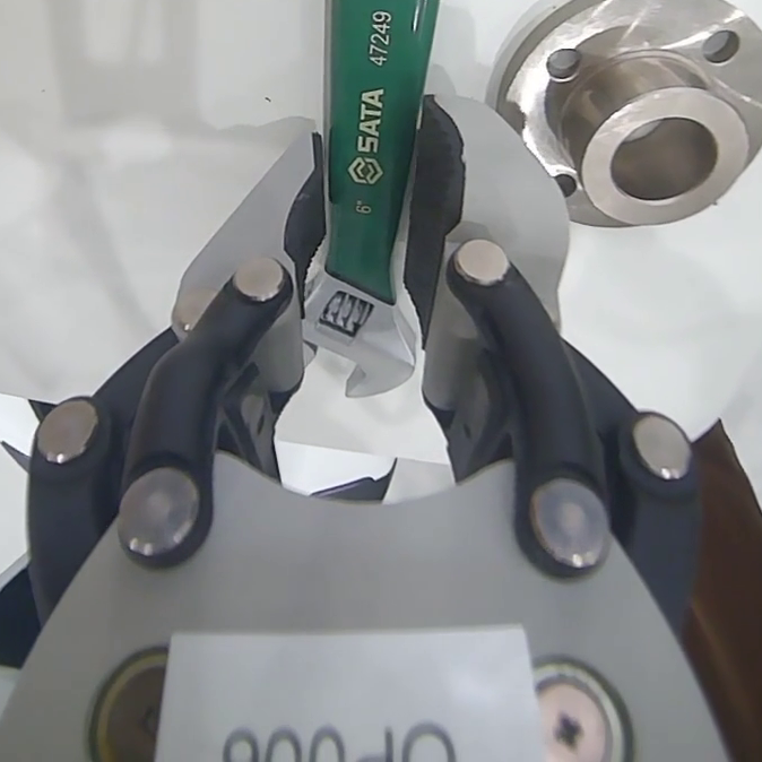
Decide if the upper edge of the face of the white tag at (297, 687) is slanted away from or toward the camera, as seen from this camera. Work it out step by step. Normal (right, down, forward): x=0.05, y=-0.54, z=-0.84
Result: Away
